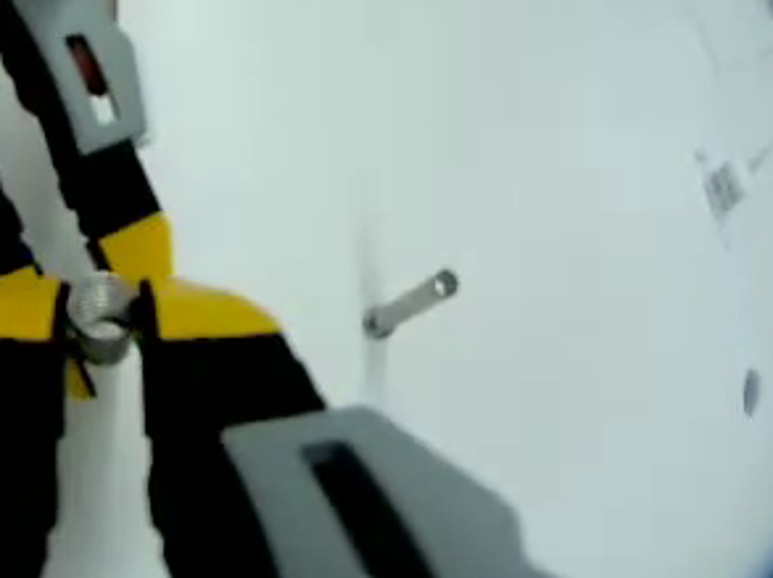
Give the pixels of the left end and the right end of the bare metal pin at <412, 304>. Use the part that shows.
<365, 330> and <457, 275>
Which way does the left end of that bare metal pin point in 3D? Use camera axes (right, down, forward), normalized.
x=-0.47, y=0.30, z=0.83
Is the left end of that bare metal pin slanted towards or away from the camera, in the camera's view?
Away from the camera.
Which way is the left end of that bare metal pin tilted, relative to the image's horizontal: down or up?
Down.
